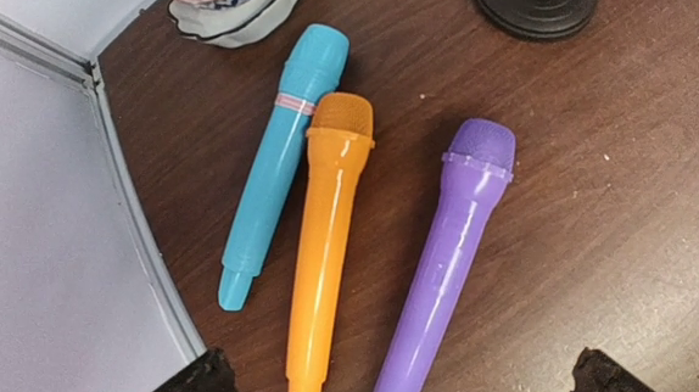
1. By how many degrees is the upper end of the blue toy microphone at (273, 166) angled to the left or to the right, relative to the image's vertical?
To the right by 20 deg.
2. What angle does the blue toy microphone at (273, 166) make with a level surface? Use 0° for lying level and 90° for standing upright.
5 deg.
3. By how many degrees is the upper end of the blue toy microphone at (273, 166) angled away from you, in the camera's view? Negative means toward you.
-5
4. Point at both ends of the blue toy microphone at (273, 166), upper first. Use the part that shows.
(330, 27) and (226, 310)
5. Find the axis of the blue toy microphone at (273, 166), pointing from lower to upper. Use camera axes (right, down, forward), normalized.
x=0.35, y=-0.93, z=-0.07
